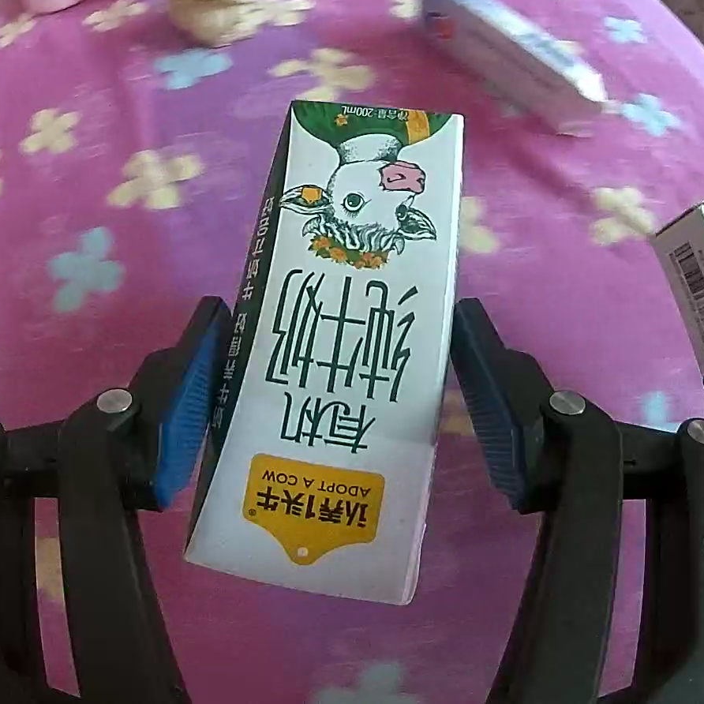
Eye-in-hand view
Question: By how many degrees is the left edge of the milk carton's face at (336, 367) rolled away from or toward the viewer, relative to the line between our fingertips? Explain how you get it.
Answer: Normal (right, down, forward): [-0.02, -0.18, -0.98]
Line between the fingertips: [1.00, 0.00, 0.04]
Result: 3 degrees away from the viewer

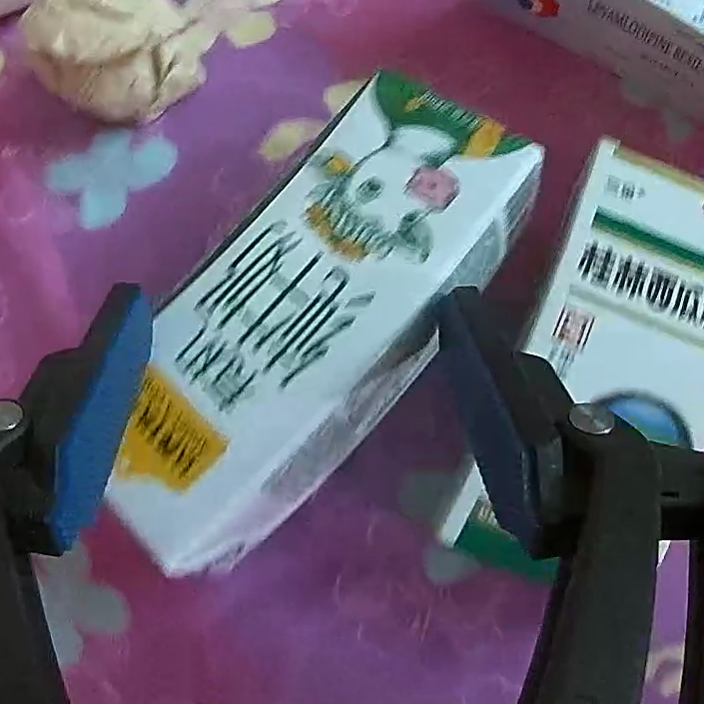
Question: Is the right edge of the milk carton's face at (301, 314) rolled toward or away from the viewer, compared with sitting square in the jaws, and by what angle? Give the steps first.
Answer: Normal (right, down, forward): [-0.06, -0.21, -0.98]
Line between the fingertips: [0.99, -0.01, 0.11]
Result: 9 degrees toward the viewer

